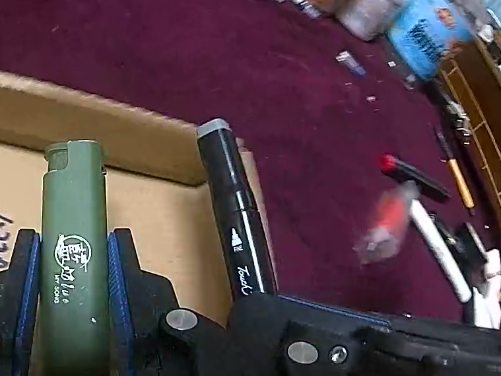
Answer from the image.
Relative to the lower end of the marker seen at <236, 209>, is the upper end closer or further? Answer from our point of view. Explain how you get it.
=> Ends: upper <210, 120>; lower <256, 299>
Axis, lower to upper (right, down, forward): (-0.28, -0.92, 0.26)
Result: Further
